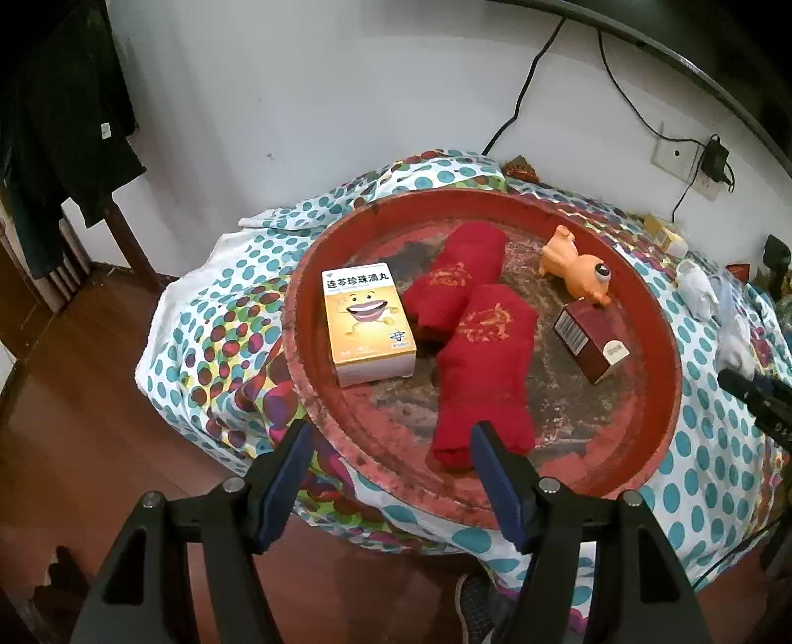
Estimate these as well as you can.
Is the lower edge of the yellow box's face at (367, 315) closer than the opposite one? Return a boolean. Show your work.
Normal (right, down, forward): (0.04, -0.64, -0.77)
Result: True
